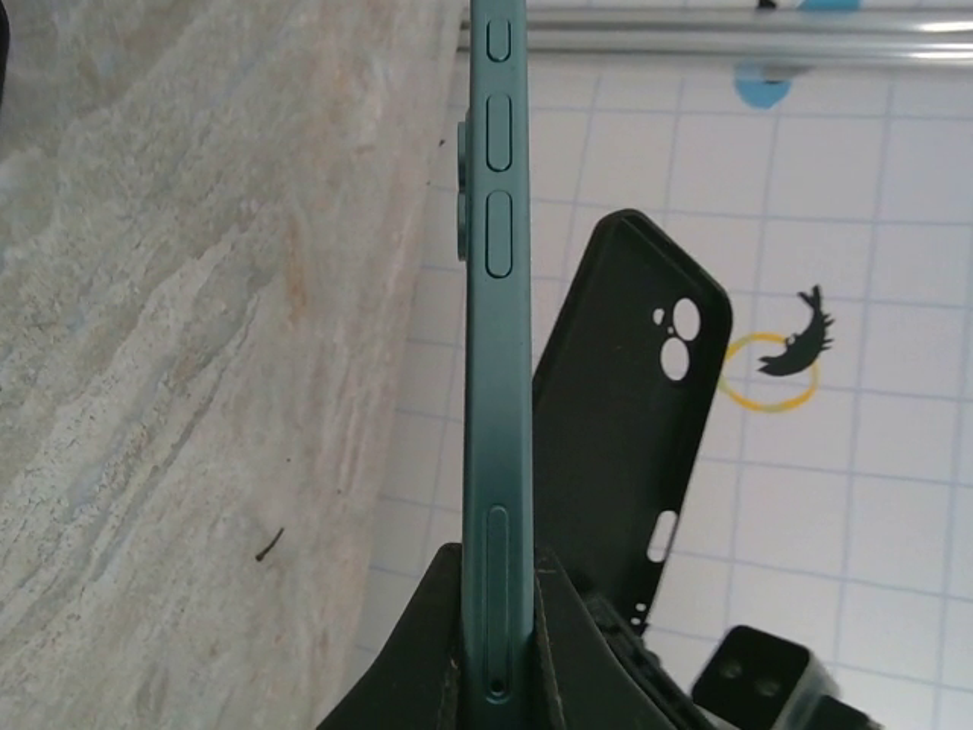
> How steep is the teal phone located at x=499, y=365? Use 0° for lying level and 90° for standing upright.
9°
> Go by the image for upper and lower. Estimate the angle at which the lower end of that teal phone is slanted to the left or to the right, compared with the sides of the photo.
0°
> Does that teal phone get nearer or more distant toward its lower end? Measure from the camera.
Nearer
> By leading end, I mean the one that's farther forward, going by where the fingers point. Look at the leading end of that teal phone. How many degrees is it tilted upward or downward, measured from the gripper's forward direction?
51° up
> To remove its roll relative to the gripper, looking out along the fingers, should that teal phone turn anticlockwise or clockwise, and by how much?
Turn it 1° anticlockwise
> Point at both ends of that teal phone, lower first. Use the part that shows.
x=497, y=729 and x=500, y=0
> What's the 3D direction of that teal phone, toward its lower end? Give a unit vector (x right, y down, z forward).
x=-0.01, y=0.98, z=-0.20
